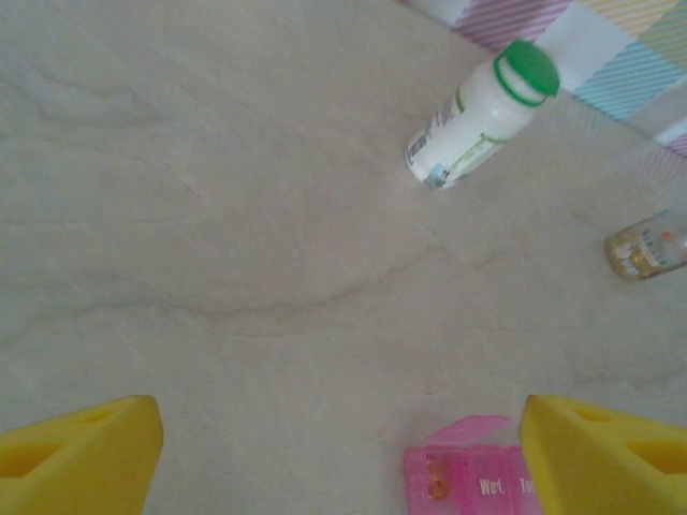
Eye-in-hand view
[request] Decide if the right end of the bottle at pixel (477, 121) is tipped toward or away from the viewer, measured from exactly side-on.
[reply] Toward.
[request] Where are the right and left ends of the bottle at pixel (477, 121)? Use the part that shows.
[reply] (547, 55) and (417, 178)
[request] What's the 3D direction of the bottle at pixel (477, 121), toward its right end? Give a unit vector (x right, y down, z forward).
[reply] x=0.48, y=-0.44, z=-0.76
